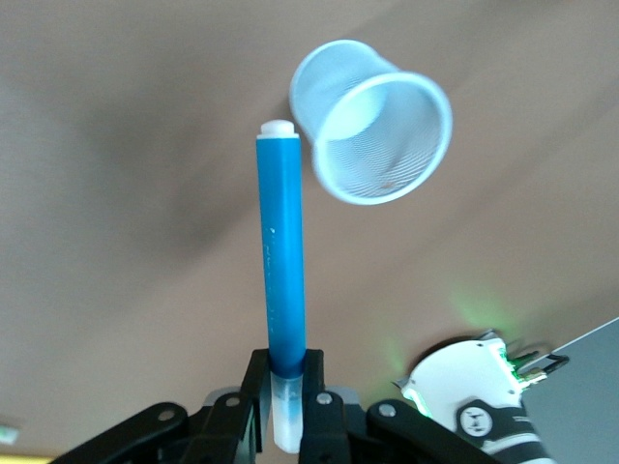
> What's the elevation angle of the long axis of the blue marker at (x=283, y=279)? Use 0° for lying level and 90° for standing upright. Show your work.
Ends: lower (x=288, y=453); upper (x=278, y=120)
Axis, upper to lower (right, down, forward): (0.01, 0.97, 0.23)
Up: (0.22, 0.60, -0.77)
Result: 24 deg.
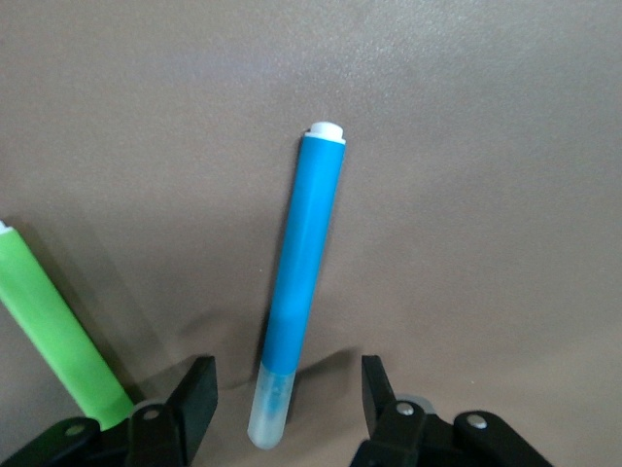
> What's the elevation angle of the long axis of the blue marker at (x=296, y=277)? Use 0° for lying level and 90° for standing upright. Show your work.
Ends: lower (x=262, y=448); upper (x=327, y=122)
Axis, upper to lower (right, down, forward): (-0.20, 0.96, 0.18)
Up: (0.12, 0.22, -0.97)
Result: 1 deg.
